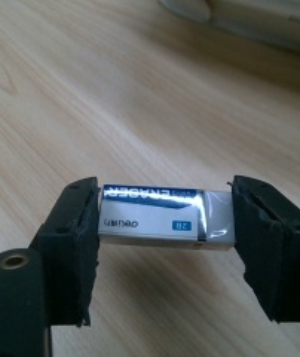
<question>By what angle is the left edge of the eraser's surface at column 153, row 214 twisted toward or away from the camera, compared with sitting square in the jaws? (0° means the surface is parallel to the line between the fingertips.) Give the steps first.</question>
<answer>Normal (right, down, forward): x=-0.01, y=-0.47, z=-0.88
Line between the fingertips: x=1.00, y=0.01, z=0.05
Result: 3° away.</answer>
